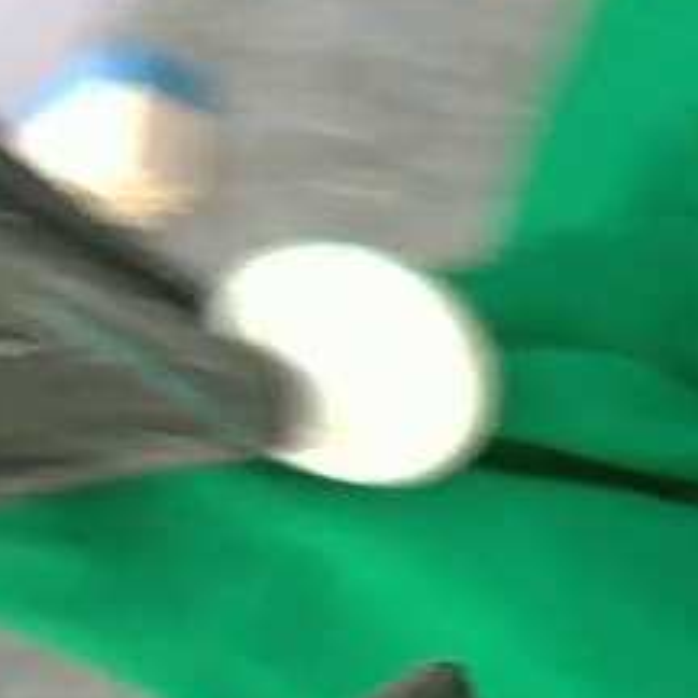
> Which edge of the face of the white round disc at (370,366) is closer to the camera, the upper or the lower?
the upper edge
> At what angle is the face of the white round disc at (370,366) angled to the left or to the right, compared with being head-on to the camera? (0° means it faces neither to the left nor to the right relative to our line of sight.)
21° to the left
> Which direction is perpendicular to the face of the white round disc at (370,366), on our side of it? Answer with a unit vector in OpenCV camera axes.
[-0.34, 0.34, -0.88]
